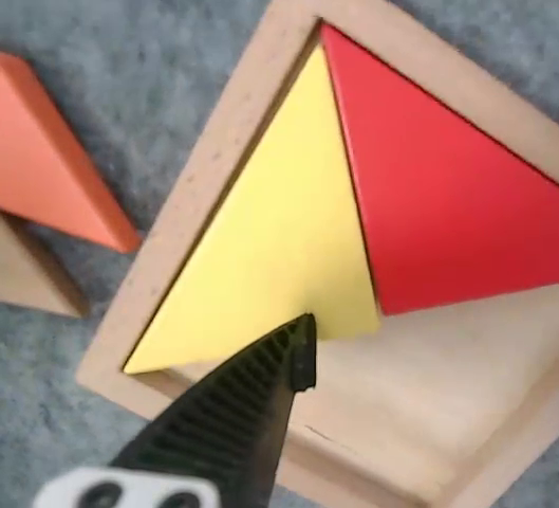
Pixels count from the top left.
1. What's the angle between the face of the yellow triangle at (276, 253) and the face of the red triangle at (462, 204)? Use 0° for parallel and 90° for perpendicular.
2°
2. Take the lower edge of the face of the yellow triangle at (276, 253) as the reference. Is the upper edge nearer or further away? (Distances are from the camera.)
nearer
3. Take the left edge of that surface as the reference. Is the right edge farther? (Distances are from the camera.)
no
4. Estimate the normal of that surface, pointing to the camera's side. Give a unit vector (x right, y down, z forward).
x=-0.17, y=0.35, z=-0.92
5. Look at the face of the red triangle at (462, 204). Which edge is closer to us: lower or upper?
upper
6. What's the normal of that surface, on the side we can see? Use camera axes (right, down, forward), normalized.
x=-0.15, y=0.32, z=-0.94
